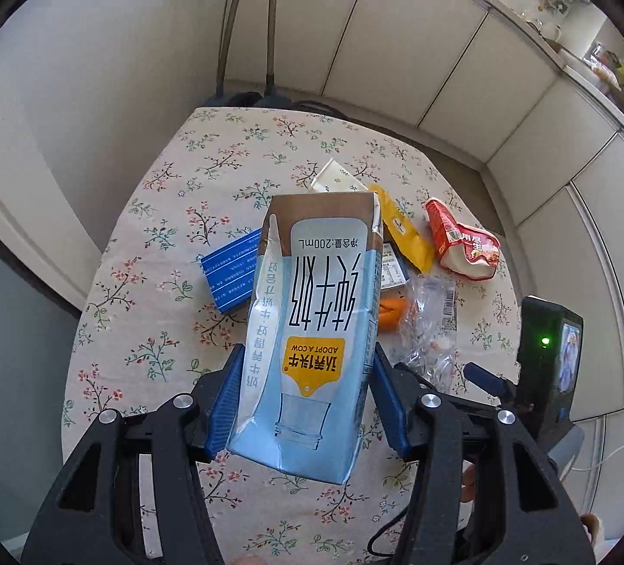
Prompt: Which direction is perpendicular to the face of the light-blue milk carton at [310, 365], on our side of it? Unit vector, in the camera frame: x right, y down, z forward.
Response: (-0.35, -0.31, -0.88)

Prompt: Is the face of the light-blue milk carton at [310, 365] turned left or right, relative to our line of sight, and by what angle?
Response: Left by 21 deg

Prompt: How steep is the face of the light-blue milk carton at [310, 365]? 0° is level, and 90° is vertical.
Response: 35 deg

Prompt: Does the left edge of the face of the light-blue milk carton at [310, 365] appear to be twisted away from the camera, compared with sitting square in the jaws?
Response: Yes

